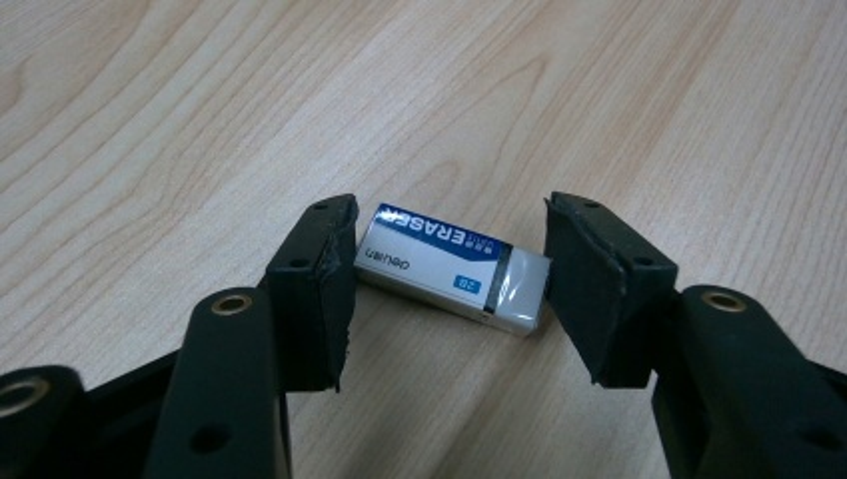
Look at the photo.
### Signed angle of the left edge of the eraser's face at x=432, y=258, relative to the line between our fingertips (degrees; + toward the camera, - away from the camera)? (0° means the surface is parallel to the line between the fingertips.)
-4

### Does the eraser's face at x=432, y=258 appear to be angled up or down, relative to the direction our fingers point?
Up

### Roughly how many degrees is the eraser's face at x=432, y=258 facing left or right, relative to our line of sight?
3 deg left

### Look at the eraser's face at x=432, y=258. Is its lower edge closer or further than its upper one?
Closer

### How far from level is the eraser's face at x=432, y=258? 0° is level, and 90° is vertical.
7 deg

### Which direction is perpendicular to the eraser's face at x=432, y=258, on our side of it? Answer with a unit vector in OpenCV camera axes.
[-0.07, -0.29, -0.96]

